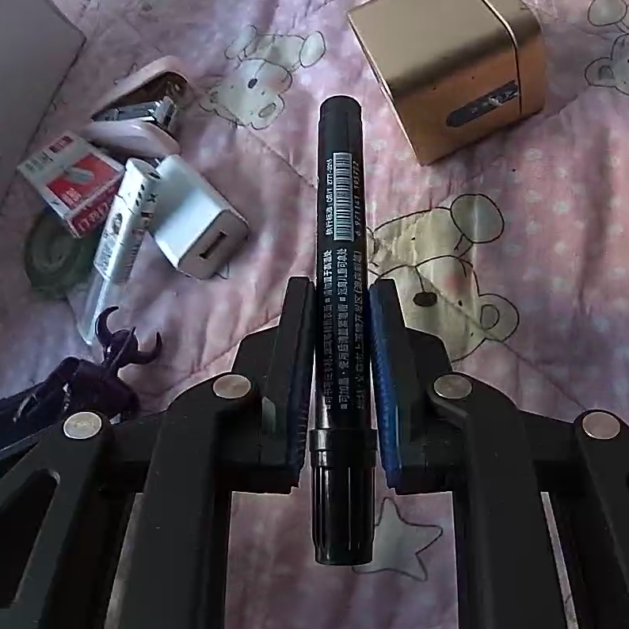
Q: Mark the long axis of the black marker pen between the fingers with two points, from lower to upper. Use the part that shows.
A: (345,565) and (340,96)
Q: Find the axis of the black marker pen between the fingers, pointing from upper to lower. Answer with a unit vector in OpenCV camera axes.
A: x=-0.01, y=0.98, z=-0.18
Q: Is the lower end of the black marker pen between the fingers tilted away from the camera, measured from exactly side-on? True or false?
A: false
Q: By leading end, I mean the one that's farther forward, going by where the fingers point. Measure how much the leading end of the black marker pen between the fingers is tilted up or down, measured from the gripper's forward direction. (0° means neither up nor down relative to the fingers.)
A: 47 deg up
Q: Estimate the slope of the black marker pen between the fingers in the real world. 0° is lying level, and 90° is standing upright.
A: 2 deg
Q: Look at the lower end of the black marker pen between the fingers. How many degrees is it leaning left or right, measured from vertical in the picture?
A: 1 deg right
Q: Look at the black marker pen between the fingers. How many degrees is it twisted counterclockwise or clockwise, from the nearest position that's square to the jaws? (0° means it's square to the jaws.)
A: 1 deg counterclockwise
